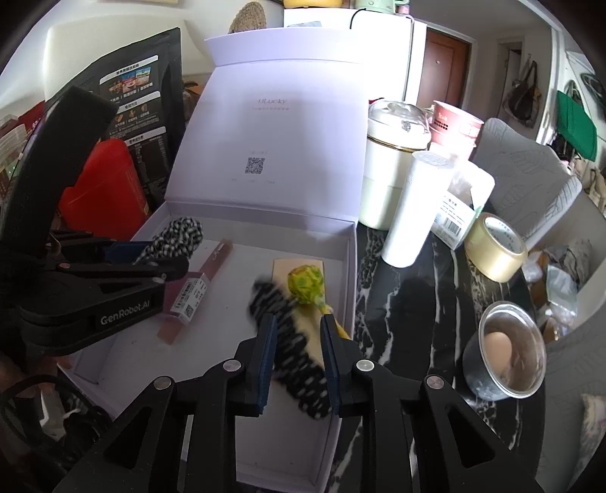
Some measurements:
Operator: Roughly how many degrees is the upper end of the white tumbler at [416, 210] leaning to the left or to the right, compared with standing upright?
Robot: Left by 2°.
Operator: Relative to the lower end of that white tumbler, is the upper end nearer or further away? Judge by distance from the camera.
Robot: Nearer.
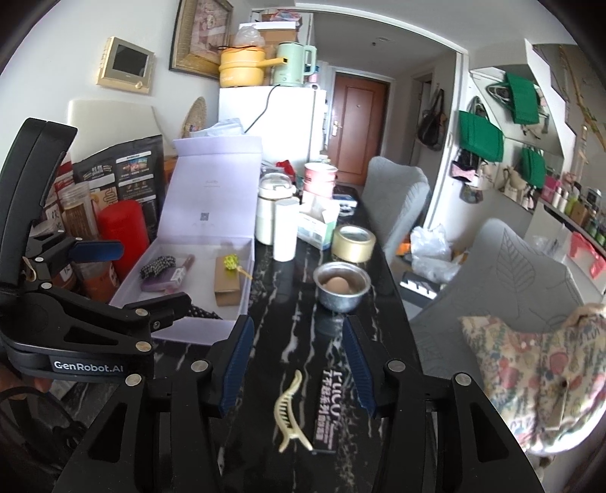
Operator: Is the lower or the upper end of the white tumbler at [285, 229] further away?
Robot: Lower.
